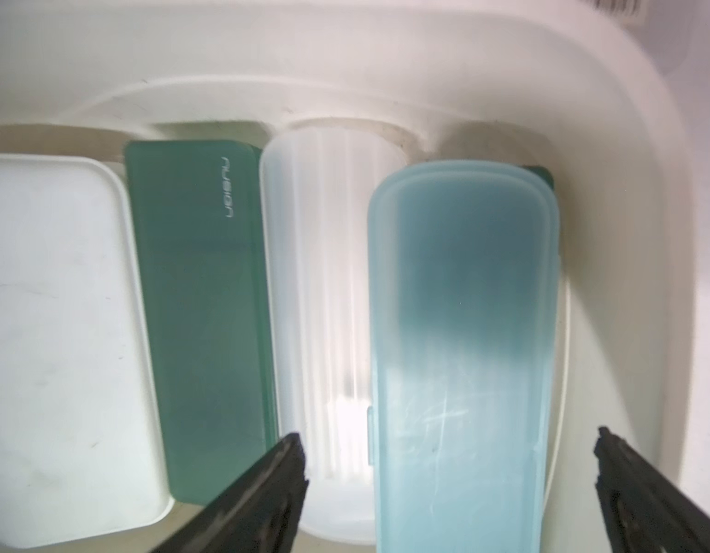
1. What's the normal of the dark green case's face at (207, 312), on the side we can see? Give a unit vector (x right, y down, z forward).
x=-0.35, y=0.17, z=-0.92
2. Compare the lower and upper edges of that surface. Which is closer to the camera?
The upper edge
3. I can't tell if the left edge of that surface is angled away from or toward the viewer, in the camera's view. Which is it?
Away from the viewer
